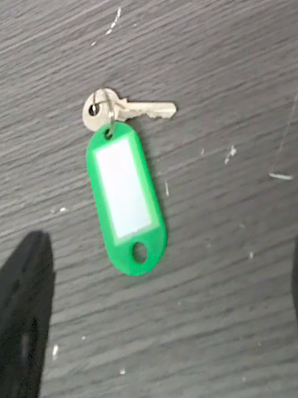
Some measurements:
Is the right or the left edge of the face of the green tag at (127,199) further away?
Left.
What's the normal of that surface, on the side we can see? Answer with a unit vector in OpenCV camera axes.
[-0.44, -0.01, -0.90]
